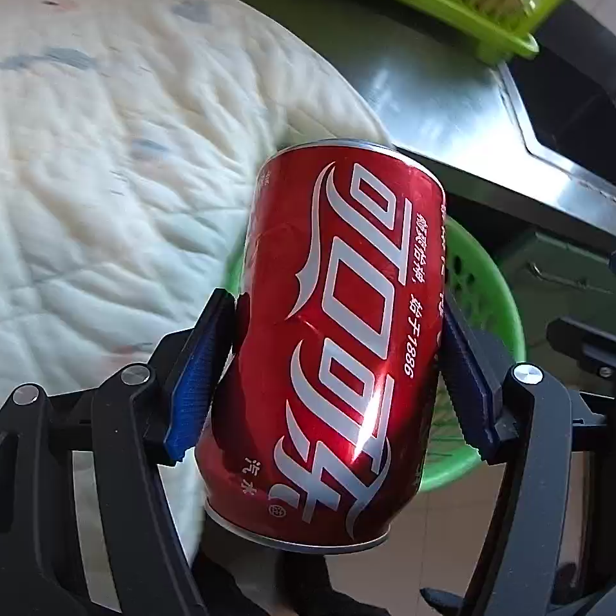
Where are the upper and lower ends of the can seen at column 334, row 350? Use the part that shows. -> column 369, row 143 and column 293, row 551
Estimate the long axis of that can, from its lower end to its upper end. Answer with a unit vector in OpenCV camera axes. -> x=0.20, y=-0.96, z=0.18
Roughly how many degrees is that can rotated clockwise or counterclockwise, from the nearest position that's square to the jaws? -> 14° CW
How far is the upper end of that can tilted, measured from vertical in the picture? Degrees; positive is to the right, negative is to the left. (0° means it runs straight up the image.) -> 11
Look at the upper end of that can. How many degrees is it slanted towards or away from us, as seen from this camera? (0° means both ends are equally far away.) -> 7° away
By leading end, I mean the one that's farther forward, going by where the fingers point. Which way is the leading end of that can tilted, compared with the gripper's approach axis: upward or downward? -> up
